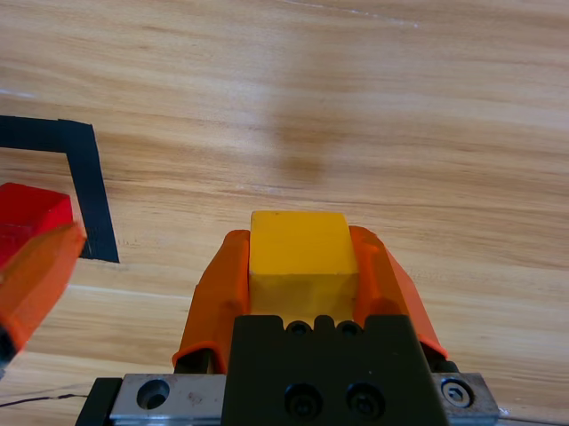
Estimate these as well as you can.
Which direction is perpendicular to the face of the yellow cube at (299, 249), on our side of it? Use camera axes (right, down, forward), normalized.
x=0.03, y=-0.75, z=-0.66
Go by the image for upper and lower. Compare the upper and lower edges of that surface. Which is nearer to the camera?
the lower edge
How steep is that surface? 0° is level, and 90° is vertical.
80 deg
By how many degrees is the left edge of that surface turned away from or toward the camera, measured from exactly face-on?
toward the camera by 5 deg
